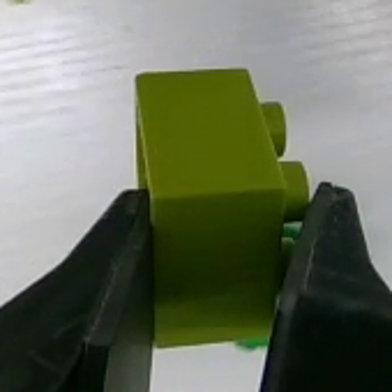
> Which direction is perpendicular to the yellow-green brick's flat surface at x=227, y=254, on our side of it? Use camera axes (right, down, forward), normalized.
[0.10, 0.65, -0.76]
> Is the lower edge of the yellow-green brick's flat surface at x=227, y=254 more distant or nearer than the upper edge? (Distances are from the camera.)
more distant
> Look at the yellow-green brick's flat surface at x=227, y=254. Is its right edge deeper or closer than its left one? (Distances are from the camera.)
deeper
